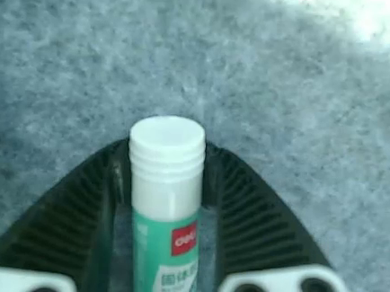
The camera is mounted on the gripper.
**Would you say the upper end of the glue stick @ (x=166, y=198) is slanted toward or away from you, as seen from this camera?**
toward

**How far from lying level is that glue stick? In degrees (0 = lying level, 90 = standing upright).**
4 deg

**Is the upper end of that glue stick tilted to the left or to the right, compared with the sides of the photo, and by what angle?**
1 deg left

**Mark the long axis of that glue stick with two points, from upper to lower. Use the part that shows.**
(x=165, y=116) and (x=167, y=291)

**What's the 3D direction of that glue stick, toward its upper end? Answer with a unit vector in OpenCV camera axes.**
(0.01, -0.91, -0.42)

